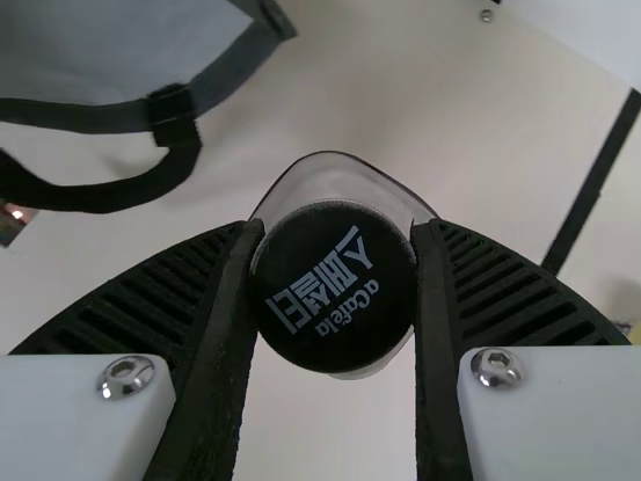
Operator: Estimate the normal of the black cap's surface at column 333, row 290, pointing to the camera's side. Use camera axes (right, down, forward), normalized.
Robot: x=-0.10, y=0.15, z=-0.98
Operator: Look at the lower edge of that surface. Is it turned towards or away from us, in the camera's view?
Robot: away
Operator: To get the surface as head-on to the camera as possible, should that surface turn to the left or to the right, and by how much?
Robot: turn it right by 4°
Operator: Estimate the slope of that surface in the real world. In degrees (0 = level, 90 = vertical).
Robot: 16°
